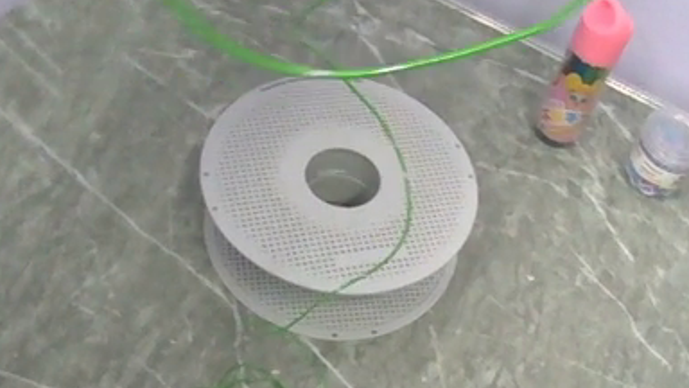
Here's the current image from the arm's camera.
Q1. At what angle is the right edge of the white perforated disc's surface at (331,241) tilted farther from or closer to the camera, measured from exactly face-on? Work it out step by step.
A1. Normal (right, down, forward): (0.12, -0.64, -0.76)
Result: 7 degrees farther

